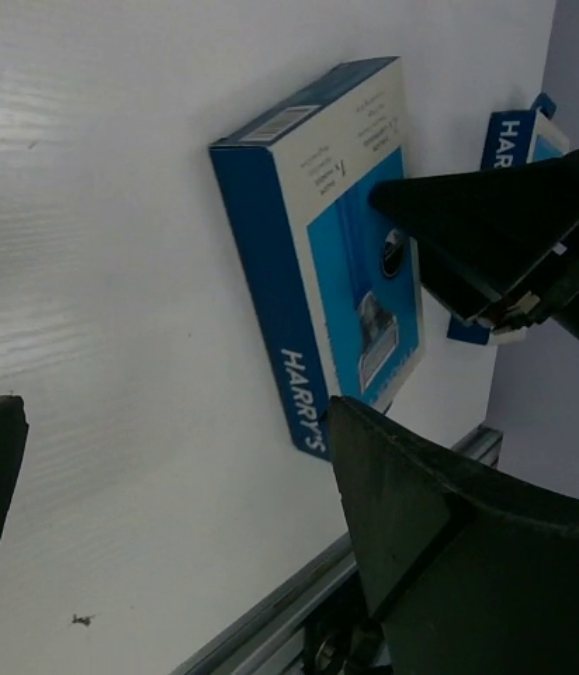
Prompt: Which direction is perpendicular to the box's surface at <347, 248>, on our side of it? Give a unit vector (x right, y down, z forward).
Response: [0.81, 0.22, -0.54]

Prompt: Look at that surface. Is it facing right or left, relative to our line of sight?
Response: Right.

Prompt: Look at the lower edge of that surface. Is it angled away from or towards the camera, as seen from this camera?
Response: Away from the camera.

